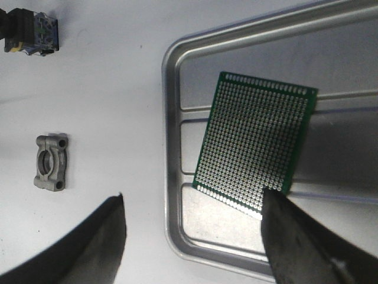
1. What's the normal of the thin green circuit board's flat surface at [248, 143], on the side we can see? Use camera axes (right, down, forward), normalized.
(-0.57, 0.00, -0.82)
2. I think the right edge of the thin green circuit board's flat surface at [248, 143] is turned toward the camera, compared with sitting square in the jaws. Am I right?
yes
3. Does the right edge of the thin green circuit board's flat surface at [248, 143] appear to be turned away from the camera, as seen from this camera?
no
